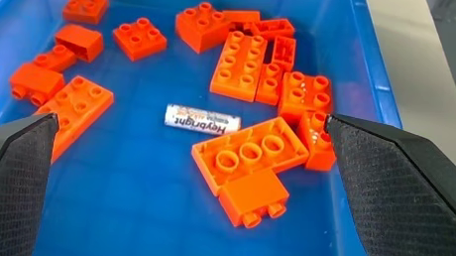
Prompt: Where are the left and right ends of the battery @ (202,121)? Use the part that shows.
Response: (165,114) and (240,128)

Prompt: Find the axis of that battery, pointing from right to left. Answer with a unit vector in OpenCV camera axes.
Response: x=-0.98, y=-0.18, z=-0.07

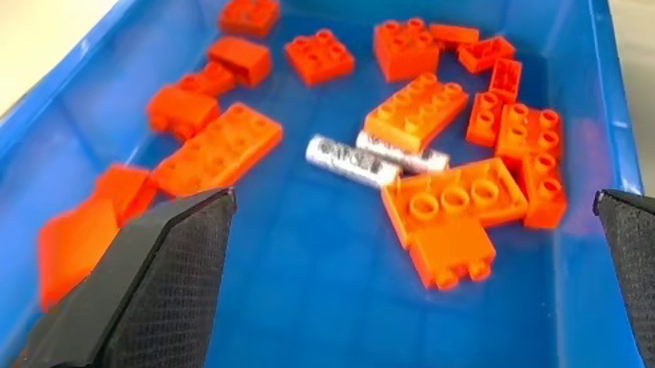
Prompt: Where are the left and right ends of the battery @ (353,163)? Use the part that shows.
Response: (308,146) and (397,180)

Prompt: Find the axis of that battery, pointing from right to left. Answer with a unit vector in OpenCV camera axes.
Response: x=-0.89, y=-0.36, z=0.29

